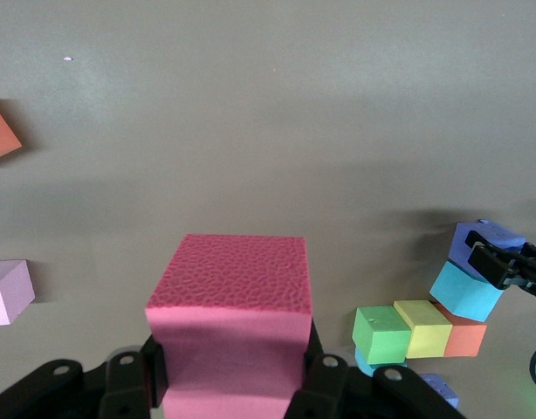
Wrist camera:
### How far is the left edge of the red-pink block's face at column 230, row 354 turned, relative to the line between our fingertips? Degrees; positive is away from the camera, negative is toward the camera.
5

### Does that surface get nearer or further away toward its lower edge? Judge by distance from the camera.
Further away.

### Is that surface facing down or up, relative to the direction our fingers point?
Down.

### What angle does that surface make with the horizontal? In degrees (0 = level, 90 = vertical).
13 degrees.

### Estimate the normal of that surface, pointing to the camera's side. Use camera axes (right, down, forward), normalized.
[-0.07, 0.38, -0.92]

